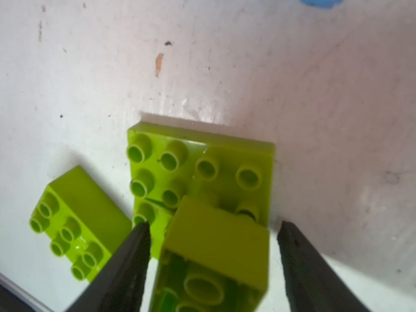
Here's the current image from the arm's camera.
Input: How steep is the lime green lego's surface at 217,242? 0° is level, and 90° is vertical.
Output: 74°
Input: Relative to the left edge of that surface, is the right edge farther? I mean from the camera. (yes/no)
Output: yes
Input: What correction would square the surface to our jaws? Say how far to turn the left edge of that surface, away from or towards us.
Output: turn it away from us by 10°
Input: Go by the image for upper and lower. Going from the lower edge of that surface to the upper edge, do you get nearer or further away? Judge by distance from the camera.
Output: further away
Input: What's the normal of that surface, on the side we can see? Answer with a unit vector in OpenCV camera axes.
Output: (0.16, -0.64, -0.75)
